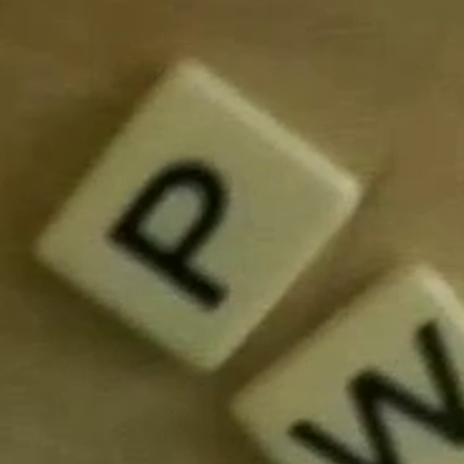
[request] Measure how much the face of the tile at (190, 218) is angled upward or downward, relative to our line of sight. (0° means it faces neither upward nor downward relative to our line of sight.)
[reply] Downward by 11 deg
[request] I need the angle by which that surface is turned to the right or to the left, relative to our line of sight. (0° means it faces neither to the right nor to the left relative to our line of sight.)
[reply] To the right by 15 deg
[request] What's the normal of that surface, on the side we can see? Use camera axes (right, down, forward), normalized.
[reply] (0.27, 0.19, -0.94)
